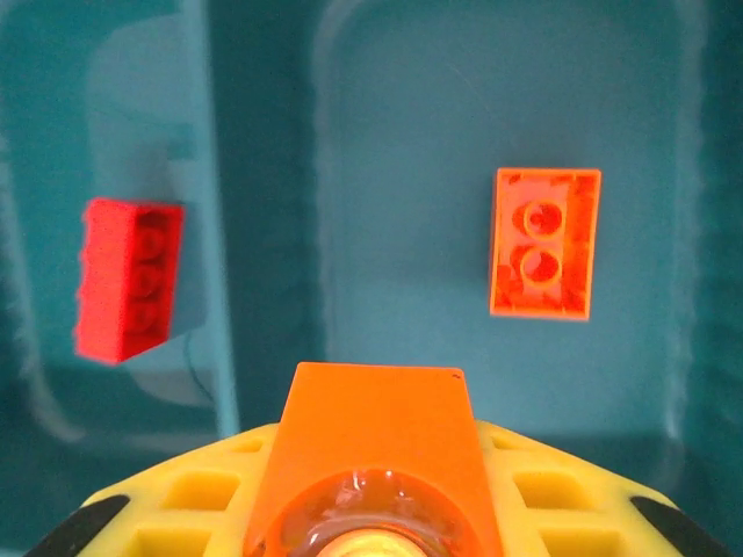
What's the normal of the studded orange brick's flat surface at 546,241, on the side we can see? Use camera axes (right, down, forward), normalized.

[-0.26, 0.17, -0.95]

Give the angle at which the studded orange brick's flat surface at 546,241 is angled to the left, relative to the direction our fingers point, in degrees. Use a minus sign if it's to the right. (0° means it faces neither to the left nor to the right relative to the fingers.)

15

